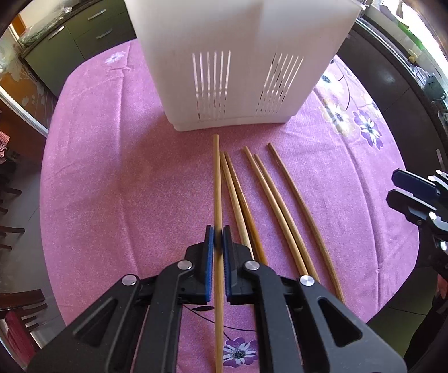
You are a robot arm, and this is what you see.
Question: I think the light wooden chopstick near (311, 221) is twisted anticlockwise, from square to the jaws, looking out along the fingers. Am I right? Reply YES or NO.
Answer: YES

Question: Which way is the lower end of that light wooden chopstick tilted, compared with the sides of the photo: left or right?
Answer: Right

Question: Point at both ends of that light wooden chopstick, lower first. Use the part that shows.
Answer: (342, 303) and (268, 143)

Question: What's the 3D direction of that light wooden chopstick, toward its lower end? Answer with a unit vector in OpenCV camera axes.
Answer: [0.45, 0.87, -0.20]

